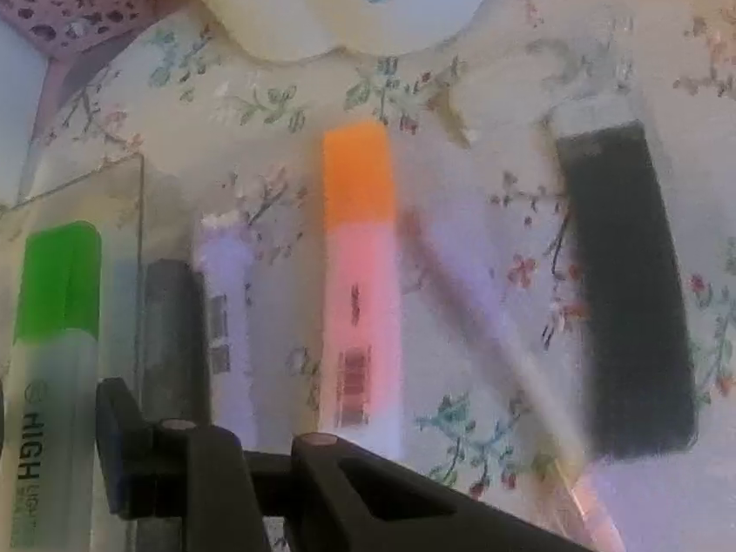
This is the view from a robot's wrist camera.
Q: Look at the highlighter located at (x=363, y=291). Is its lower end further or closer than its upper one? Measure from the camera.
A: closer
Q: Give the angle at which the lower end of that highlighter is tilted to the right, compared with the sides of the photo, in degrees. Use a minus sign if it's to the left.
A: -1
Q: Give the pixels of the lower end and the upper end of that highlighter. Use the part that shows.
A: (x=353, y=459) and (x=358, y=122)
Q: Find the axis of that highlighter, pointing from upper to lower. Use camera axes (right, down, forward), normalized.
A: (0.00, 0.91, -0.41)
